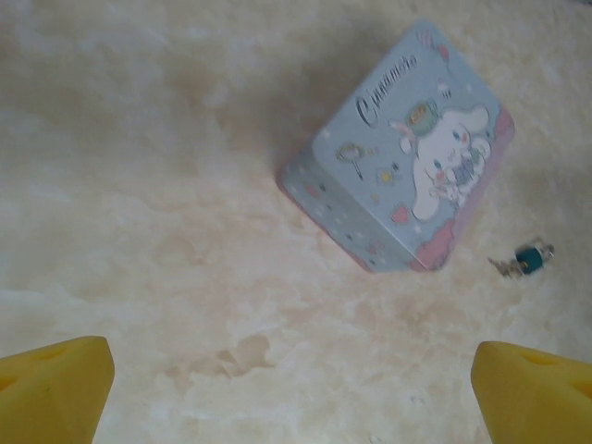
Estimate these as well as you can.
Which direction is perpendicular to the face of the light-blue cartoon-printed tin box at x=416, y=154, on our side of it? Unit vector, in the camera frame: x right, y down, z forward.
x=0.39, y=-0.18, z=-0.90

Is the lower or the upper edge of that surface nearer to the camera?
The lower edge.

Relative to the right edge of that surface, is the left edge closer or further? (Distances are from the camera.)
Closer.

